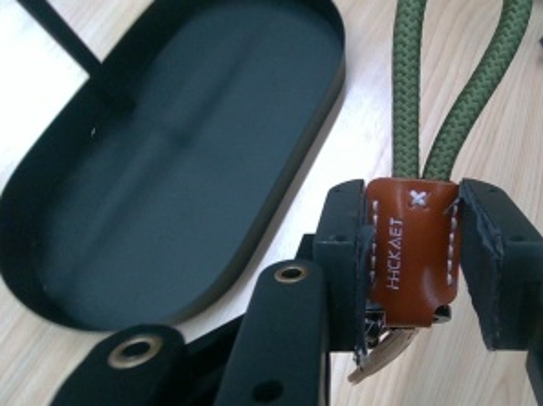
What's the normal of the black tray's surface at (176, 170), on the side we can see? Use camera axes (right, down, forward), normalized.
[-0.21, -0.34, -0.92]

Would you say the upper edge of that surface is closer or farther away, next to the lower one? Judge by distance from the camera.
Farther away.

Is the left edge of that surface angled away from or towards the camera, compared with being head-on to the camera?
Away from the camera.

